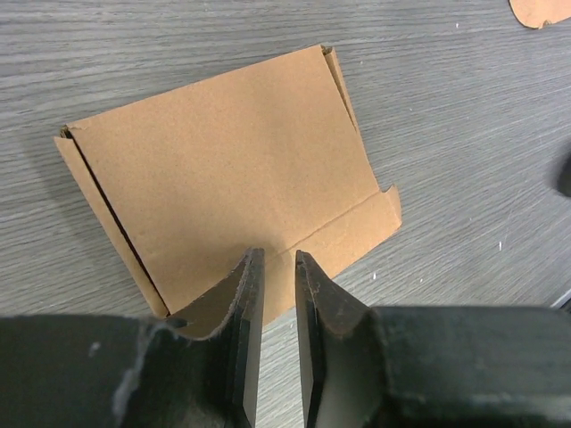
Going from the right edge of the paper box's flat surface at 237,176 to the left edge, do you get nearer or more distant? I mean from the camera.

nearer

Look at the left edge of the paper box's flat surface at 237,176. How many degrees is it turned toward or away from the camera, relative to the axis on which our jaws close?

28° toward

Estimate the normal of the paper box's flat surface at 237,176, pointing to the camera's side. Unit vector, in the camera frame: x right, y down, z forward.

(0.47, 0.00, -0.88)

